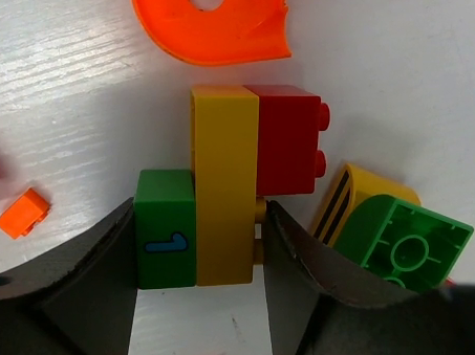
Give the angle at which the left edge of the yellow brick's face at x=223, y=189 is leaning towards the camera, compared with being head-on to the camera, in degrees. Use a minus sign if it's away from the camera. 7
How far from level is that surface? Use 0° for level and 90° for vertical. 1°
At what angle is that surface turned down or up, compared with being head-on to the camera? down by 20°
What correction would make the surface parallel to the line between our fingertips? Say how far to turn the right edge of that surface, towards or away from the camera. turn it towards the camera by 6°
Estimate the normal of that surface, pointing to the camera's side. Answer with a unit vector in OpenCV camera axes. [0.14, 0.32, -0.94]
